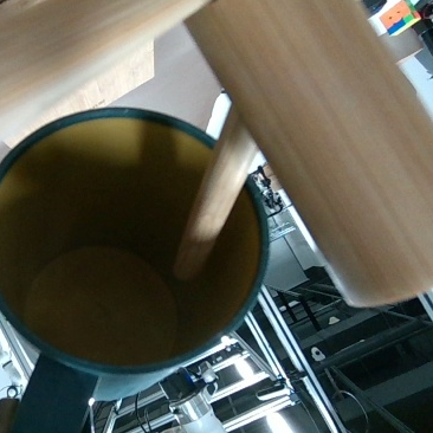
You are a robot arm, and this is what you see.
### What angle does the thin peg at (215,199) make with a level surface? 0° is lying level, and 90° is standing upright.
20 degrees

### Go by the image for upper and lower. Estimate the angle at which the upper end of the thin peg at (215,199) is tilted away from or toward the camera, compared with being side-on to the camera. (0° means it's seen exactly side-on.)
54 degrees toward the camera

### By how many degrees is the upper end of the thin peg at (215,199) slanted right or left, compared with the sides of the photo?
22 degrees right

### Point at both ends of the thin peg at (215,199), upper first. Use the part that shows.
(251,111) and (182,279)

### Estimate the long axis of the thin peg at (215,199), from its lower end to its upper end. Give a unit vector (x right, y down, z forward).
x=0.23, y=-0.55, z=-0.80

